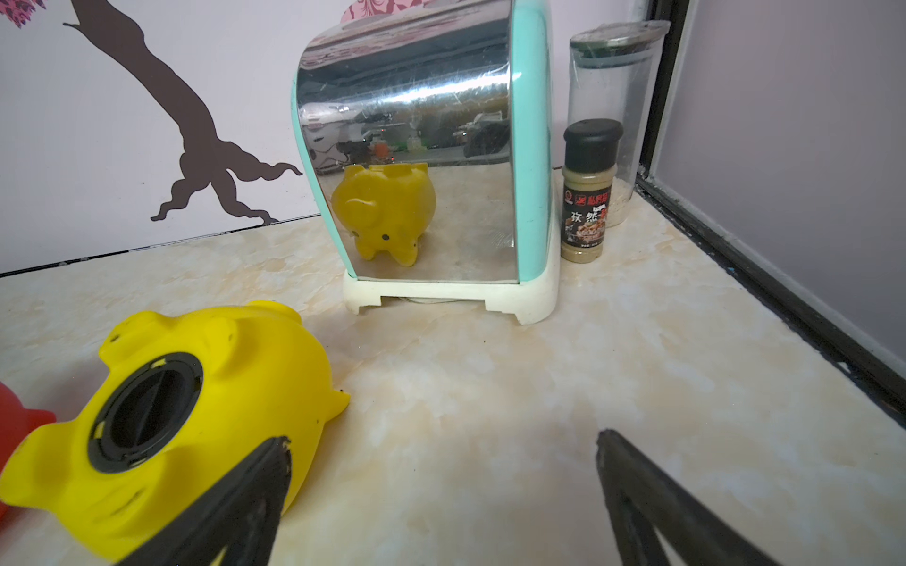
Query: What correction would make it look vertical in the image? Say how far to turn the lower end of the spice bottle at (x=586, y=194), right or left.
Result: turn it 5° right
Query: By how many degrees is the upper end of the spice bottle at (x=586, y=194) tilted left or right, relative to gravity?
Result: 2° left
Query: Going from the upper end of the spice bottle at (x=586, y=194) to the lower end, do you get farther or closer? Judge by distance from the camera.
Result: farther
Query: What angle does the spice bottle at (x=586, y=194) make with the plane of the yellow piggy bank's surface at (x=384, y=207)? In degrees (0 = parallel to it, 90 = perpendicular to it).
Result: 4°
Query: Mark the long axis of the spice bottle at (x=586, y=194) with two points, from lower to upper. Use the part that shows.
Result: (x=581, y=262) and (x=592, y=118)
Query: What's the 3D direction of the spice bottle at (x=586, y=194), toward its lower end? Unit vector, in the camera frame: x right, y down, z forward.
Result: x=0.13, y=0.83, z=0.55
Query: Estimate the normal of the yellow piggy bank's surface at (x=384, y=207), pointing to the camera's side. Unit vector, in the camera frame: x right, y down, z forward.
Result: x=-0.19, y=0.61, z=-0.77
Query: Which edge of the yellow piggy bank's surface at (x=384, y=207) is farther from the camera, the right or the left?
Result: left
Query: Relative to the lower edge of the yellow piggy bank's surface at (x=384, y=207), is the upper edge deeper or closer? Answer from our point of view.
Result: closer
